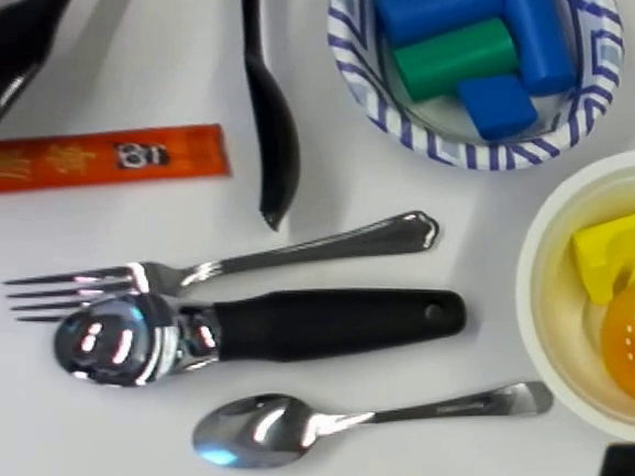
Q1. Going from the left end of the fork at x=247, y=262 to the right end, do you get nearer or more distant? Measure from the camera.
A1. Nearer.

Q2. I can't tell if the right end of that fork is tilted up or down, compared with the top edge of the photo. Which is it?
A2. Up.

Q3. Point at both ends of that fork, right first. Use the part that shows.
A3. x=439, y=230 and x=8, y=302

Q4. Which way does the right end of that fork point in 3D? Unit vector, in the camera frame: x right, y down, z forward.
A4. x=0.97, y=-0.21, z=-0.11

